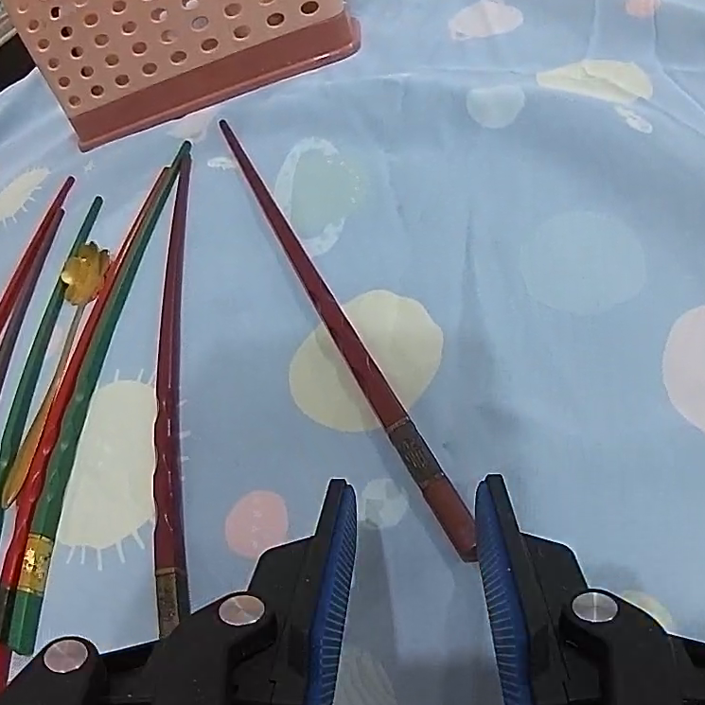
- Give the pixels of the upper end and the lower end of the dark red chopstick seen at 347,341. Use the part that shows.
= 221,121 and 479,558
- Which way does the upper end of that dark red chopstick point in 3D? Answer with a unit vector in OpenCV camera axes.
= [-0.40, -0.67, 0.62]
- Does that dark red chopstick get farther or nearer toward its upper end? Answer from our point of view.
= farther
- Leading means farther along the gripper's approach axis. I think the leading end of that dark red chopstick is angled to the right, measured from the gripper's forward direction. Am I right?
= no
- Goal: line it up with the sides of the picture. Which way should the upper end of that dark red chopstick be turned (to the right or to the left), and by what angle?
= turn it to the right by 31 degrees
